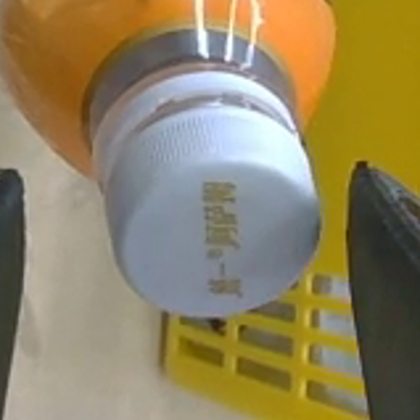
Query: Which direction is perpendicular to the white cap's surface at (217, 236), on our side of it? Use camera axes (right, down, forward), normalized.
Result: [0.07, 0.58, -0.81]
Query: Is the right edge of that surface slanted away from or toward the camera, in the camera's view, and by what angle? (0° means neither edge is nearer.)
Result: 6° away.
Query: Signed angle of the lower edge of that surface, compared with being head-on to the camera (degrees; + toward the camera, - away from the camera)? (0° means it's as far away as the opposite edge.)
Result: -37
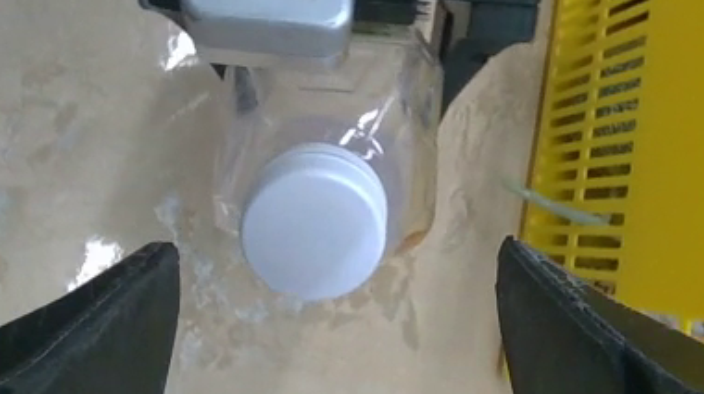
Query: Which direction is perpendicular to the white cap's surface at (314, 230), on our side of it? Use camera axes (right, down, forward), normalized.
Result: [-0.02, 0.35, -0.93]
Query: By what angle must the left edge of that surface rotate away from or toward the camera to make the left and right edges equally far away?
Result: Turn it 4° toward the camera.
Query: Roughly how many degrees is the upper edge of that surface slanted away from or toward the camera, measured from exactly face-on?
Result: 23° toward.
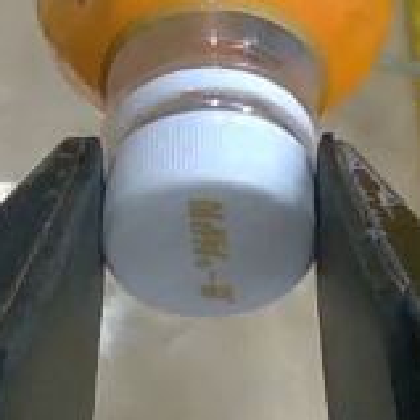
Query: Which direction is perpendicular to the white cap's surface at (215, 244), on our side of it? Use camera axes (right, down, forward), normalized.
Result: [-0.01, 0.67, -0.74]
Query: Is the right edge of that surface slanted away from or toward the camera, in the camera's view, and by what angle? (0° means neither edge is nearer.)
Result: 1° toward.
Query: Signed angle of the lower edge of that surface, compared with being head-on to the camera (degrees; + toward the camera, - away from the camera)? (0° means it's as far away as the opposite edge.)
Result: -44
